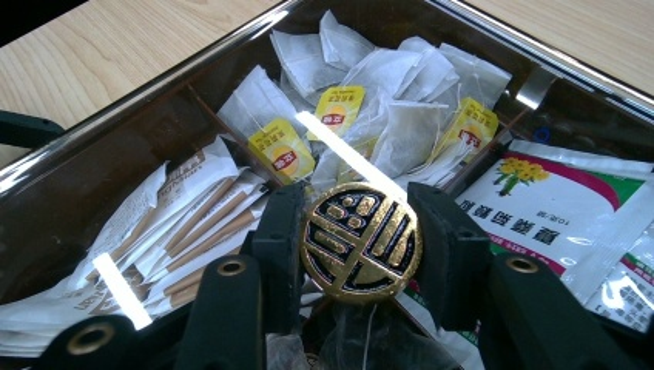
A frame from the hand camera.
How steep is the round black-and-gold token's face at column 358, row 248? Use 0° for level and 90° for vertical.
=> 5 degrees
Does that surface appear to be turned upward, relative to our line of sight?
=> yep
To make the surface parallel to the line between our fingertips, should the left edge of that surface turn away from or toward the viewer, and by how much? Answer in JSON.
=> {"turn": "toward", "degrees": 6}
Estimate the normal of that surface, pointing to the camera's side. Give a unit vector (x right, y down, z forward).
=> [-0.09, -0.47, -0.88]
